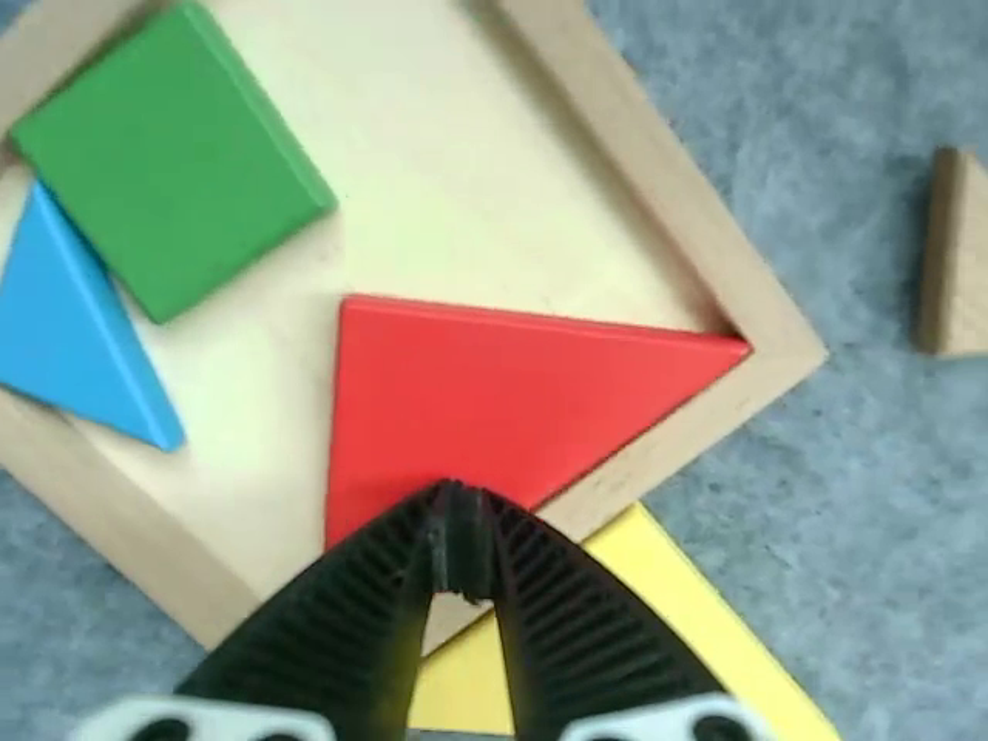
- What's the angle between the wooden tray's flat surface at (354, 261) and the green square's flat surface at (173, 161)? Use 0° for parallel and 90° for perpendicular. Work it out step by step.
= Normal (right, down, forward): x=-0.01, y=0.26, z=-0.97
Other normal: x=-0.05, y=0.27, z=-0.96
Result: 2 degrees
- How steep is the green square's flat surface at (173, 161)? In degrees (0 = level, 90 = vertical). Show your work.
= Normal (right, down, forward): x=-0.05, y=0.27, z=-0.96
Up: x=0.00, y=0.26, z=-0.97
Result: 3 degrees
